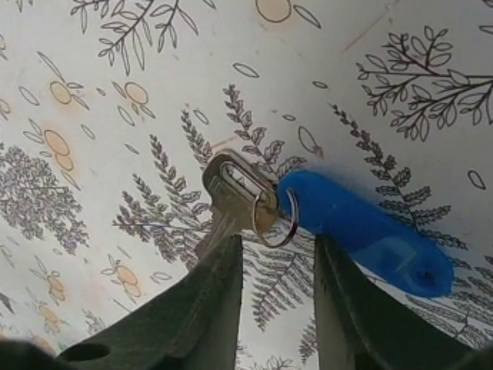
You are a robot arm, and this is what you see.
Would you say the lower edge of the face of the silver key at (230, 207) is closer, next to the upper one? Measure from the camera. No.
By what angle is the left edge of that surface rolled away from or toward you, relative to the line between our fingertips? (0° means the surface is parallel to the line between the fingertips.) Away by 30°.
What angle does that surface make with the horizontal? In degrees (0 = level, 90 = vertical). 2°.
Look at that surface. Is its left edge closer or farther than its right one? Farther.
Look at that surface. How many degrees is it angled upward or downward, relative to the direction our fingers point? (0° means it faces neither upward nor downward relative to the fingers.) Up by 13°.
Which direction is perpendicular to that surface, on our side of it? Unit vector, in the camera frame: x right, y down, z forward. (-0.55, 0.53, -0.64)
